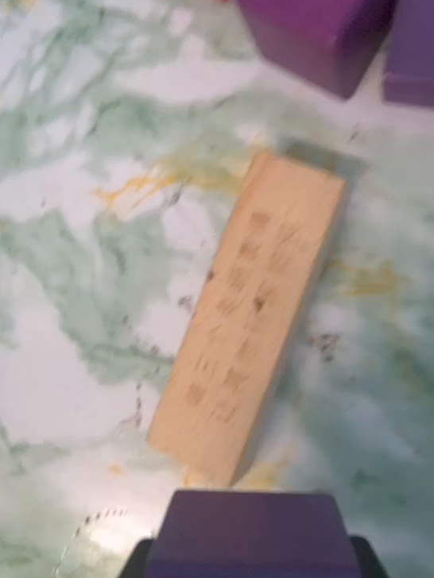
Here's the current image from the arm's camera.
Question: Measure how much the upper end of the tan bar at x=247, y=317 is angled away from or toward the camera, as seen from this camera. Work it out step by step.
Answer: Ends: upper x=310, y=156; lower x=182, y=484
Axis, lower to upper (right, down, forward): (0.39, -0.92, -0.01)
Result: toward by 2 deg

